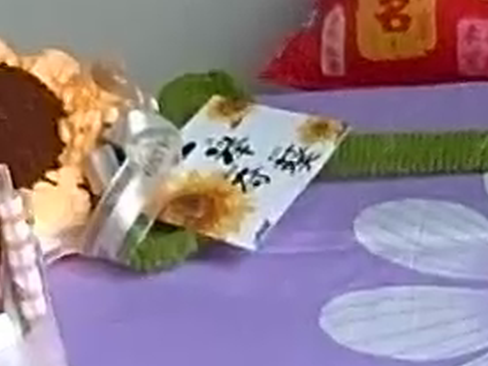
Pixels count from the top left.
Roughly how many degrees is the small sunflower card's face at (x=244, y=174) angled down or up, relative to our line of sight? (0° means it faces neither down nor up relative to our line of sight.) 52° up
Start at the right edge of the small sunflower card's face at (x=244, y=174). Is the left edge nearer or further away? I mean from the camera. further away
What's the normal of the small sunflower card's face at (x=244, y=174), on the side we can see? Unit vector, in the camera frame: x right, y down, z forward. x=-0.12, y=-0.78, z=-0.61
